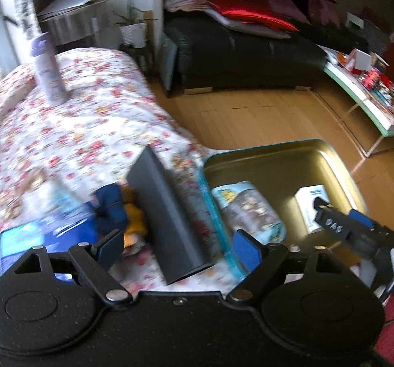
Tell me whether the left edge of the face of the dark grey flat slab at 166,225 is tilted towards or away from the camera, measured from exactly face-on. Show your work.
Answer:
Normal (right, down, forward): x=-0.66, y=-0.05, z=-0.75
Result: away
